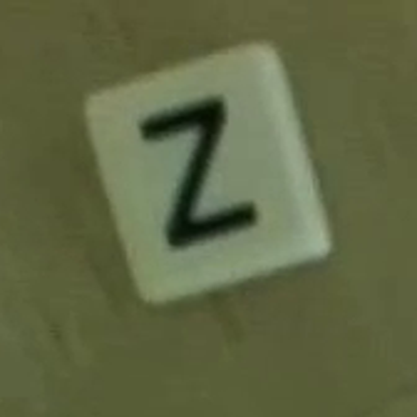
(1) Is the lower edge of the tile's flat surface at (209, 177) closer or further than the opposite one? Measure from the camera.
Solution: closer
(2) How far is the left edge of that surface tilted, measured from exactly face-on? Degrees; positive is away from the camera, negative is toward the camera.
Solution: 21
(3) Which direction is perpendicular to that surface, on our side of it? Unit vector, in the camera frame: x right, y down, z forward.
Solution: (-0.36, -0.13, -0.92)
